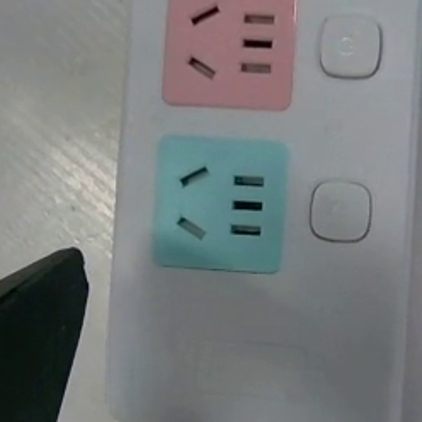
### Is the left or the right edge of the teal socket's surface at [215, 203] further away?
left

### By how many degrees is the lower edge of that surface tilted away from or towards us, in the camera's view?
away by 1 degree

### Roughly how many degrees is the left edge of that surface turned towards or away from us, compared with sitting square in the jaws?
away by 4 degrees

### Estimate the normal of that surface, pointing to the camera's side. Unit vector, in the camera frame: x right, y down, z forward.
[-0.19, 0.02, -0.98]

